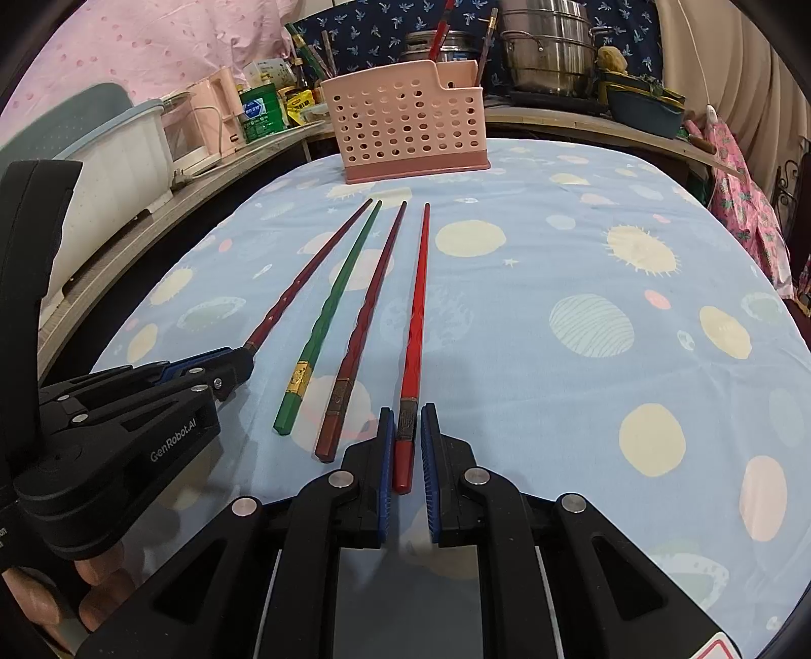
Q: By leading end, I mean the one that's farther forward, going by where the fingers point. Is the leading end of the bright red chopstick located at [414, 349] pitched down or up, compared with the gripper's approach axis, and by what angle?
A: 34° up
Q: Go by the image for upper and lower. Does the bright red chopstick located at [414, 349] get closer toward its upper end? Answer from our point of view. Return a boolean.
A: false
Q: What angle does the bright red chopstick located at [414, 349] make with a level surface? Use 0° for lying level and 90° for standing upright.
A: 0°
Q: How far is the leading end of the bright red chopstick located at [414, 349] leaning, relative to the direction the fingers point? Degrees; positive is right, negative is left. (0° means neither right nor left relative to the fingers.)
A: 6
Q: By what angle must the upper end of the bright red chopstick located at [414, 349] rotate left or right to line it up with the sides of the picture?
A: turn it 5° left
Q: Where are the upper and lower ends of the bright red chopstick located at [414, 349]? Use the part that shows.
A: [427, 203] and [400, 494]
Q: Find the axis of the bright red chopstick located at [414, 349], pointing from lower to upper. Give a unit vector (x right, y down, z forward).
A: [0.09, -0.72, 0.69]
